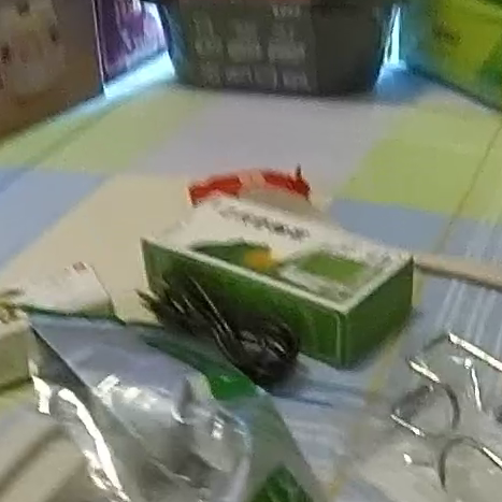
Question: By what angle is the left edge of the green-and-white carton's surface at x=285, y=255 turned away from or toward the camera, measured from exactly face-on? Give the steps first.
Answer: Normal (right, down, forward): (-0.08, -0.85, -0.52)
Result: away from the camera by 6 deg

